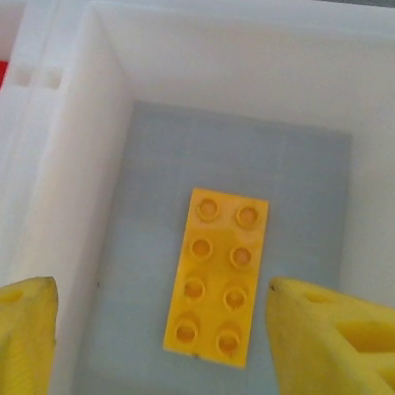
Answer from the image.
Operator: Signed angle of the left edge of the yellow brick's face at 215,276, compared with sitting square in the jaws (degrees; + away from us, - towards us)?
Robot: 6
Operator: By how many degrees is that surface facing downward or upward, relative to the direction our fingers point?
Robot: Upward by 42°
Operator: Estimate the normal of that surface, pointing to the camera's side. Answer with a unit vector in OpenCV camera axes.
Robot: (-0.03, -0.15, -0.99)
